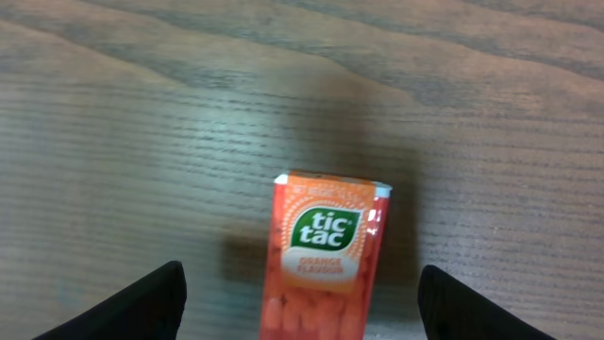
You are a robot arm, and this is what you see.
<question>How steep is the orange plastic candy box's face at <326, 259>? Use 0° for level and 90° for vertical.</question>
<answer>3°</answer>
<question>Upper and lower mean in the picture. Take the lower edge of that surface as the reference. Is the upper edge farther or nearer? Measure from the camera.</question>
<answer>Nearer</answer>
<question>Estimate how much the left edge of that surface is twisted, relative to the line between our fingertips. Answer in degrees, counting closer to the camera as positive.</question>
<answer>0</answer>
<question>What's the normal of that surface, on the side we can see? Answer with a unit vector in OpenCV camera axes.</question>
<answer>[-0.05, 0.12, -0.99]</answer>
